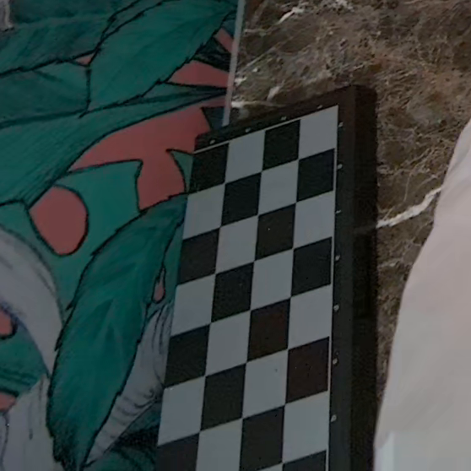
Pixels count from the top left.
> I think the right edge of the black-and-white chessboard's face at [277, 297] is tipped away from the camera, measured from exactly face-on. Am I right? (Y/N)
N
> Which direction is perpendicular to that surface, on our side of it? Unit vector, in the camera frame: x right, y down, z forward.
[-0.70, -0.09, -0.71]
